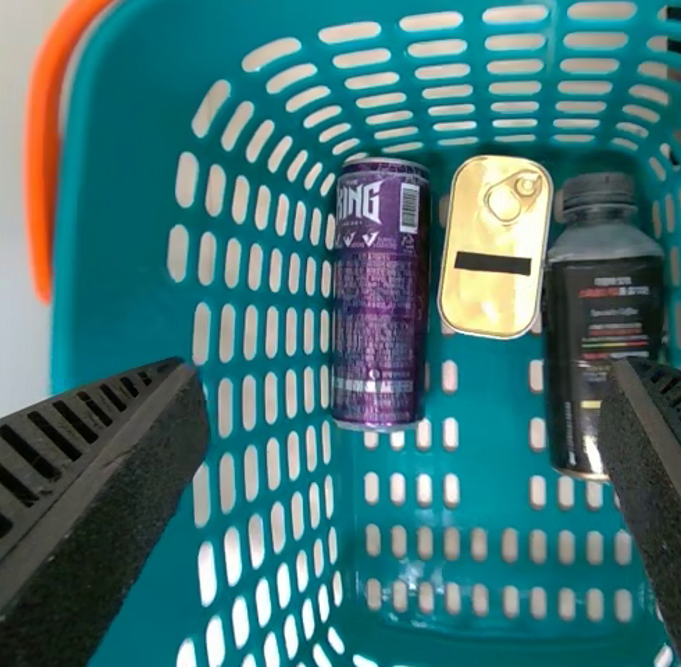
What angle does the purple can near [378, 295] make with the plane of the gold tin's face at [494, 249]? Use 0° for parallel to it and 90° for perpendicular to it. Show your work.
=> Ends: upper [380, 158]; lower [377, 430]
Axis, lower to upper (right, down, forward): (0.01, -1.00, -0.10)
Other normal: (-0.25, 0.03, -0.97)
Result: 4 degrees.
